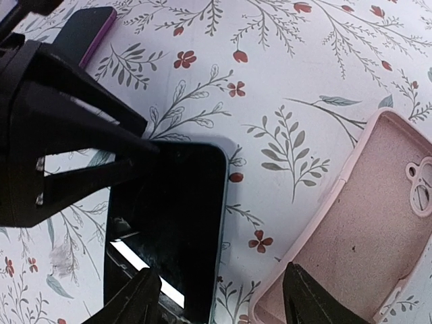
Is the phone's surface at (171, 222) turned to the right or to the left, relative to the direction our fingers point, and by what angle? 8 deg left
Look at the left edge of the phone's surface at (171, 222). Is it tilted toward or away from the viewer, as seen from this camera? away
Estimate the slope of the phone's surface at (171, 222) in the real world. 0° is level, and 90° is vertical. 4 deg
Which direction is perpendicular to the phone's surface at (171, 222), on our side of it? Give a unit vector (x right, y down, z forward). x=-0.13, y=-0.18, z=-0.98
